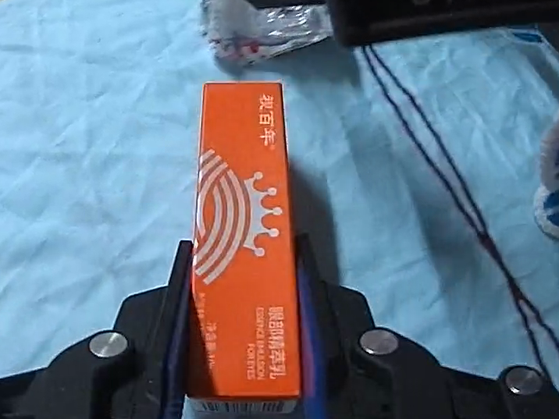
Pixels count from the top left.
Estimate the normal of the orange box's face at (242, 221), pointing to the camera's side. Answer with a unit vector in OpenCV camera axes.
(0.07, -0.54, -0.84)
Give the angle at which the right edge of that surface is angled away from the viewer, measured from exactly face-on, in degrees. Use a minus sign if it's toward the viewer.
1
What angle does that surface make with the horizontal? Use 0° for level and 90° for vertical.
4 degrees.
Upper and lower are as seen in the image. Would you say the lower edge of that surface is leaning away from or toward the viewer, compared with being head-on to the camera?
Toward.
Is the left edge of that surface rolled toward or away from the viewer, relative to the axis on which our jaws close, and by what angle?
0 degrees.
